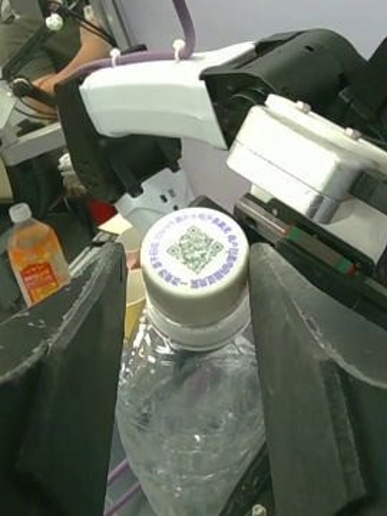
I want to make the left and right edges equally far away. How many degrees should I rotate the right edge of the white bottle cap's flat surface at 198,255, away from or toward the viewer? turn it 5 degrees away from the viewer
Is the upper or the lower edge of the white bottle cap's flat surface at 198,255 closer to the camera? the lower edge
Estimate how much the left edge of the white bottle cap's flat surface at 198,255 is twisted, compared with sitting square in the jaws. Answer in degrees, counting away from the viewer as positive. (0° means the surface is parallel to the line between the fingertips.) 4
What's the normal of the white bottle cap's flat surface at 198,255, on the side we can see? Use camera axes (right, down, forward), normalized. x=-0.08, y=-0.53, z=-0.84
